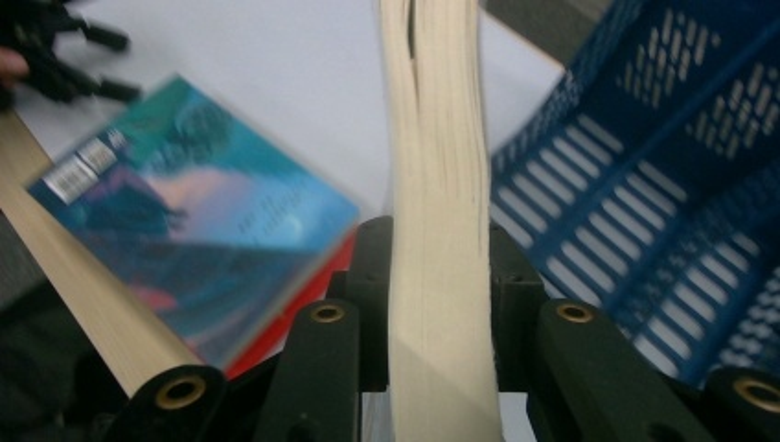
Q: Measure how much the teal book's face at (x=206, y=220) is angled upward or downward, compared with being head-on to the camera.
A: up by 24°
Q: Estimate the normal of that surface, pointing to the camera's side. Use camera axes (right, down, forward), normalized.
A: [0.04, -0.38, -0.92]
